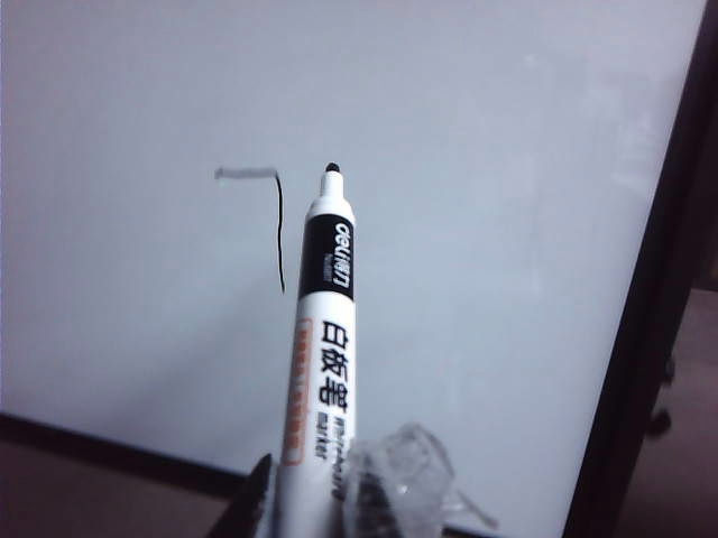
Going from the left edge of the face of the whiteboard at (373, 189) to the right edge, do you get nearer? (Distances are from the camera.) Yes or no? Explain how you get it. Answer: Normal (right, down, forward): x=-0.26, y=0.35, z=-0.90
Result: Yes.
